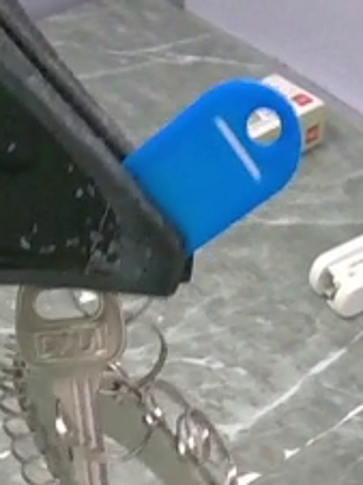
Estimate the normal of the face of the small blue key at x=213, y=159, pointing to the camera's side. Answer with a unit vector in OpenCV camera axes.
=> x=-0.11, y=0.35, z=-0.93
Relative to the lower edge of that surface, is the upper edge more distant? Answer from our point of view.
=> no
